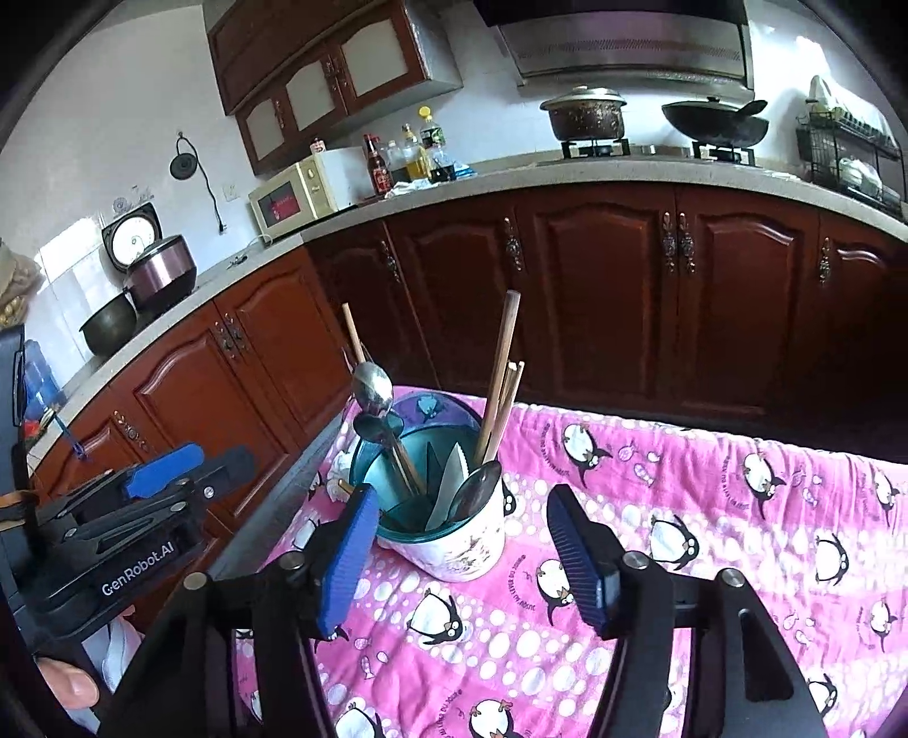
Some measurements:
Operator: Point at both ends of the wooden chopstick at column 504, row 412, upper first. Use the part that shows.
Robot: column 521, row 360 and column 487, row 464
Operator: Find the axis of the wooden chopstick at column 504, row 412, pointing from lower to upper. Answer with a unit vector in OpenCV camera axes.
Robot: (0.16, -0.84, -0.53)
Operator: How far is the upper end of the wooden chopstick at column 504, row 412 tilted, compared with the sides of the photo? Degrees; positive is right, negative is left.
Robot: 18
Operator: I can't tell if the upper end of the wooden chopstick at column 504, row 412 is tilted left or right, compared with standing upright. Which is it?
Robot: Right.
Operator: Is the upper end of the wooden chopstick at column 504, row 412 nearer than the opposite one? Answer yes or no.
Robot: Yes.
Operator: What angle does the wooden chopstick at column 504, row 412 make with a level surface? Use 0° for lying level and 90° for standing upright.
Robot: 66°.
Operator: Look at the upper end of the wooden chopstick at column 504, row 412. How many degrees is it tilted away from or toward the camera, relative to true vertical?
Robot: 1° toward.
